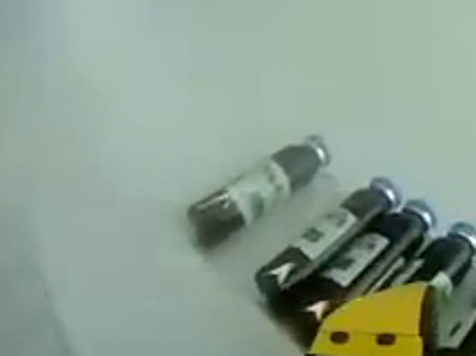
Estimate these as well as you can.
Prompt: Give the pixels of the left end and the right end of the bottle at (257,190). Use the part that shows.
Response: (191,234) and (325,145)

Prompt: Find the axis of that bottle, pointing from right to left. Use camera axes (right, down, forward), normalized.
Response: x=-0.82, y=0.51, z=-0.27

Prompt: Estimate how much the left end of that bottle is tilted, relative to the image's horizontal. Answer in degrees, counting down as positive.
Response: 33

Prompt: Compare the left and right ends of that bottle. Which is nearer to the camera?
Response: Left.

